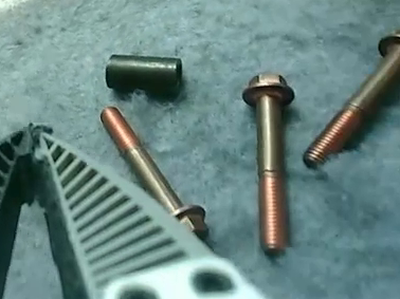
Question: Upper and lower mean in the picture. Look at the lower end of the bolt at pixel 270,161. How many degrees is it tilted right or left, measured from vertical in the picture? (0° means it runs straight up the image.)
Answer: 2 deg right

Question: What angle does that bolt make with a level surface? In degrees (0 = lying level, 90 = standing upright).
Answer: 6 deg

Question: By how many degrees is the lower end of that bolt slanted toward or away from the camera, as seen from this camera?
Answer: 25 deg toward

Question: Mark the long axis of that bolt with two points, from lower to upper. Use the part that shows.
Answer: 274,254 and 267,74

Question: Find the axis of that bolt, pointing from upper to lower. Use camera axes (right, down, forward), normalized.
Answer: (-0.07, 0.91, -0.42)

